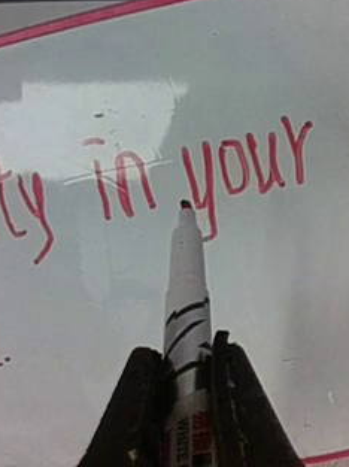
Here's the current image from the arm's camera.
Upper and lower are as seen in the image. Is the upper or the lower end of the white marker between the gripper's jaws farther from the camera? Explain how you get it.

Ends: upper (x=189, y=202); lower (x=188, y=466)
Axis, lower to upper (right, down, forward): [0.03, -0.57, 0.82]
Result: Upper

